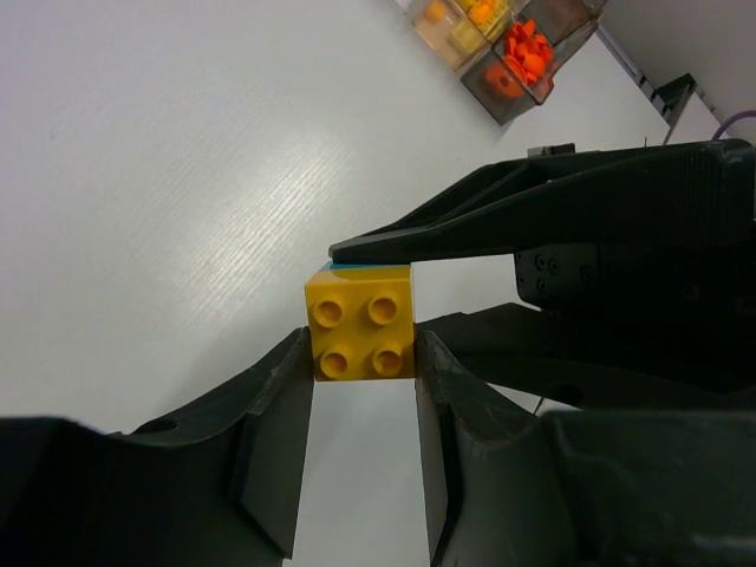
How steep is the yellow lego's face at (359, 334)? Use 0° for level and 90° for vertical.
33 deg

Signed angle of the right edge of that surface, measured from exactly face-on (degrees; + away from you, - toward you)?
-6

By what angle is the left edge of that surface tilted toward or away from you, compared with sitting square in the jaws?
away by 3 deg

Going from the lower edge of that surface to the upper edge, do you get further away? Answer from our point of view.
no

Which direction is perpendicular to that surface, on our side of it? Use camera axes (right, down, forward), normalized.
(-0.07, 0.18, -0.98)

